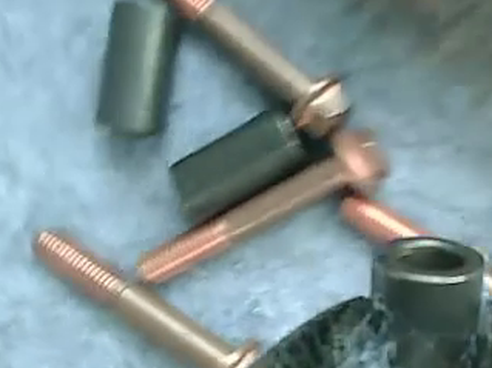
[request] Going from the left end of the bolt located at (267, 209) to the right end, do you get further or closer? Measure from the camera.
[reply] closer
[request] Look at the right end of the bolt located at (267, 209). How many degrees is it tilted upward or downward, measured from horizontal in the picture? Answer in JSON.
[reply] {"direction": "up", "degrees": 28}
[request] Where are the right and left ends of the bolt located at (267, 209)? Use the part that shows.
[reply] (381, 149) and (141, 276)
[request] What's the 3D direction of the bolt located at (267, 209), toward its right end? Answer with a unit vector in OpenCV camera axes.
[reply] [0.81, -0.46, -0.38]
